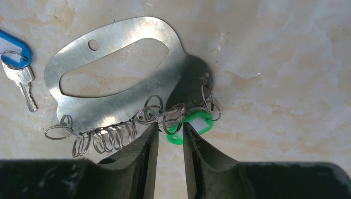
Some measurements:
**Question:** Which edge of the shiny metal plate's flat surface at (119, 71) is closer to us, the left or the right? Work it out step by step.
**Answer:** Normal (right, down, forward): (-0.09, 0.49, -0.87)
Result: The right edge.

